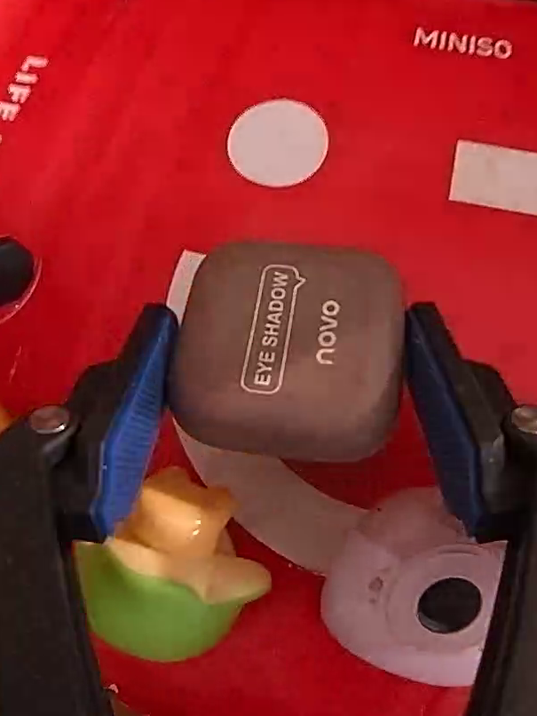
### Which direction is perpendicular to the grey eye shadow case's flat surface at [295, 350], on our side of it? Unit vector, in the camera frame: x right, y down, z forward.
[-0.05, -0.25, -0.97]

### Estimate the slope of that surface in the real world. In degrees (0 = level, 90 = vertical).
9°.

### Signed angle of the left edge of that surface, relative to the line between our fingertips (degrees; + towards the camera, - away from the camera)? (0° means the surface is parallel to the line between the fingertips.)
-1

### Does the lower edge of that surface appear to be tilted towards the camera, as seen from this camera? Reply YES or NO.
YES

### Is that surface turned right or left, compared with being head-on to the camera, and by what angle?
0°.

